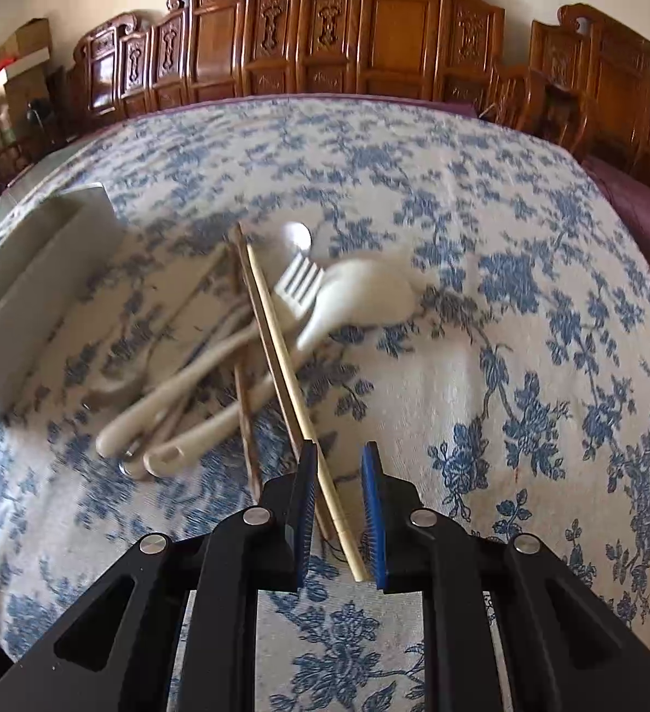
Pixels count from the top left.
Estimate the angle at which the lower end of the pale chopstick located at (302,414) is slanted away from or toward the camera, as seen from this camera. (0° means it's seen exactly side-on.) 29 deg toward.
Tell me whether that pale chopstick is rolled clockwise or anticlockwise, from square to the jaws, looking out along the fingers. Anticlockwise.
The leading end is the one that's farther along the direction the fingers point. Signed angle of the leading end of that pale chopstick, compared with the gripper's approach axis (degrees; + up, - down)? 47
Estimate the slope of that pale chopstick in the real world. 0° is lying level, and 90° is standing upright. 3 deg.
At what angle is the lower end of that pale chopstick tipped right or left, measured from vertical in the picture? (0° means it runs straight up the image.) 19 deg right.
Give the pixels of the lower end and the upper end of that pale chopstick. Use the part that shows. (363,580) and (250,244)
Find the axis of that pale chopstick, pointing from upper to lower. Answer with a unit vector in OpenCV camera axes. (0.32, 0.81, -0.49)
